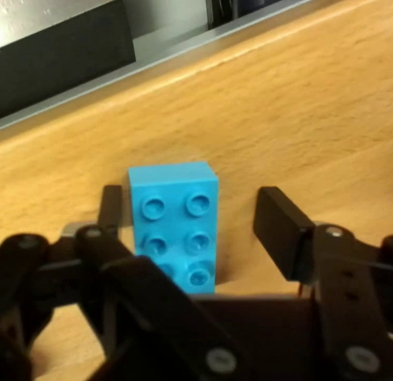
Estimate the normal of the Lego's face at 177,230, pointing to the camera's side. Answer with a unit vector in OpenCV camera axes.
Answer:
x=0.19, y=0.33, z=-0.92
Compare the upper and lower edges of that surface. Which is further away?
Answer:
The lower edge
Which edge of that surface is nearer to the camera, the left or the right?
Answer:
The left edge
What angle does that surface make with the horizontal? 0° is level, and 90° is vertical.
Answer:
8 degrees
